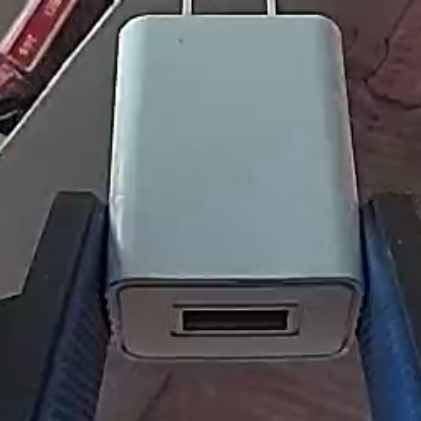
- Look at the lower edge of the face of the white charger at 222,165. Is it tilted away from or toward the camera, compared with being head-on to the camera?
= Toward.
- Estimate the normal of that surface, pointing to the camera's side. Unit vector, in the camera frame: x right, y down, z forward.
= [-0.02, -0.54, -0.84]
